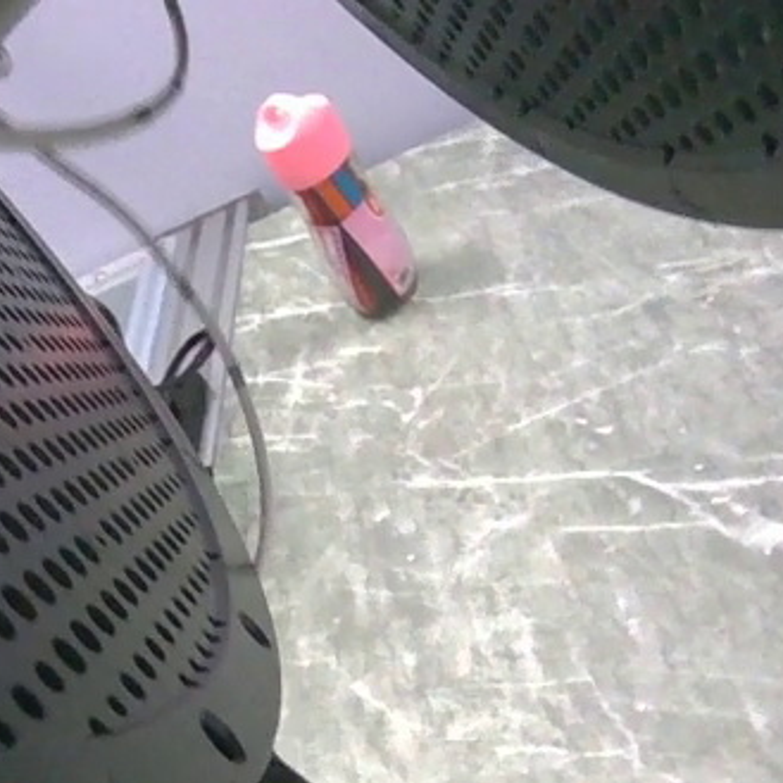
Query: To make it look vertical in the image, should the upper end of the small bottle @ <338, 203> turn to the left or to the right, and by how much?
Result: turn it to the right by 30 deg
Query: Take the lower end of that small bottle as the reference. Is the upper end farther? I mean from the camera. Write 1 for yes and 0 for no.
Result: 0
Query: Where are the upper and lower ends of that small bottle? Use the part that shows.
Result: <275, 94> and <399, 307>
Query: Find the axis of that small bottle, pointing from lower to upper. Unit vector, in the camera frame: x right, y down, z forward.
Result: x=-0.42, y=-0.67, z=-0.61
